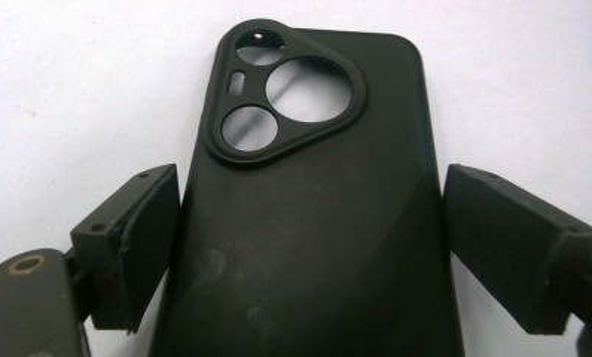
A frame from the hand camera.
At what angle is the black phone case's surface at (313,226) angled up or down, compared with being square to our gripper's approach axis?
Up by 43 degrees
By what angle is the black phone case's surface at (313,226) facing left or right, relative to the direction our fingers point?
0 degrees
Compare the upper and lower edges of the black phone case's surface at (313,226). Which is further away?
Upper
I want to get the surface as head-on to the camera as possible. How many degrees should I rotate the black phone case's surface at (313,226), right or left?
Turn it left by 6 degrees
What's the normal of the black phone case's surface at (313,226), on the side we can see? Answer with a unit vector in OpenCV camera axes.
[0.05, -0.42, -0.90]
